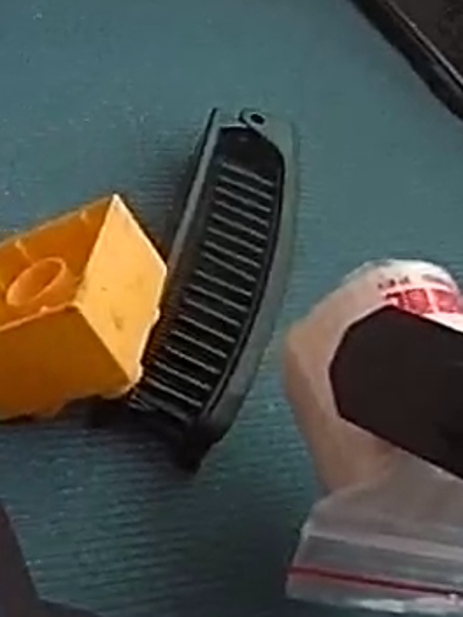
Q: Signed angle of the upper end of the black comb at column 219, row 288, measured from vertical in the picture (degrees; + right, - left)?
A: 15
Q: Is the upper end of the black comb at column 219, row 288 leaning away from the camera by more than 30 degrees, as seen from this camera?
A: yep
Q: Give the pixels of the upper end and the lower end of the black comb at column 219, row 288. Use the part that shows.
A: column 261, row 114 and column 169, row 461
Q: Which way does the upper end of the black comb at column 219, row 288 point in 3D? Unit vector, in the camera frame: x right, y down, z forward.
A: x=0.17, y=-0.67, z=0.73
